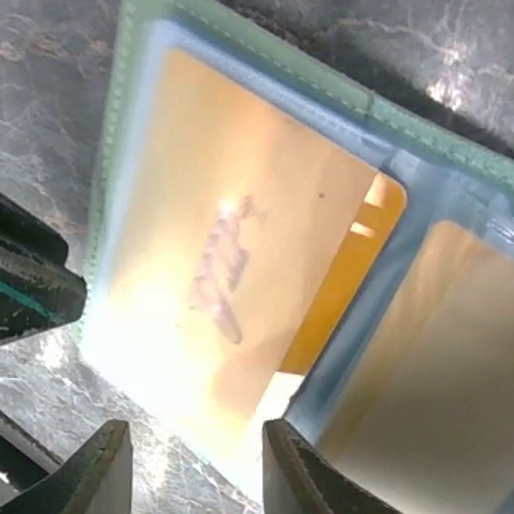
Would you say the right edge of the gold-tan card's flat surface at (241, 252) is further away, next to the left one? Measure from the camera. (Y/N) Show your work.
Normal (right, down, forward): x=-0.60, y=0.24, z=-0.77
Result: N
